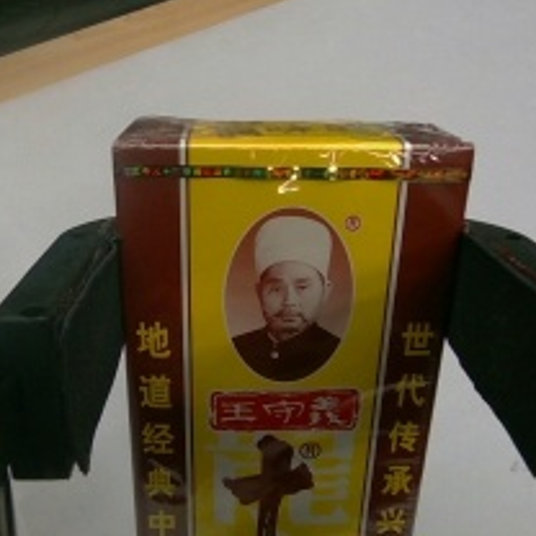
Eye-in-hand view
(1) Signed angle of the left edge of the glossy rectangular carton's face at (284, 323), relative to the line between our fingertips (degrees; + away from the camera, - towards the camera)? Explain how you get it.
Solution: Normal (right, down, forward): [0.07, 0.33, -0.94]
Line between the fingertips: [1.00, 0.00, 0.06]
Result: -1
